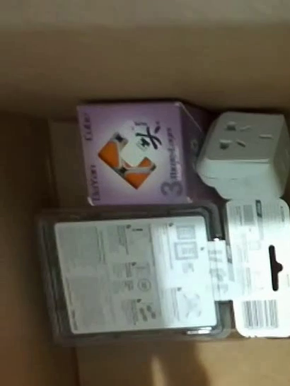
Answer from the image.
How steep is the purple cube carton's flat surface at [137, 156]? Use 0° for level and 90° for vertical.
0°
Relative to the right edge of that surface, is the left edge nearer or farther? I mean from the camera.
farther
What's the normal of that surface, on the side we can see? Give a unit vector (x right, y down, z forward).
[-0.46, 0.06, -0.89]
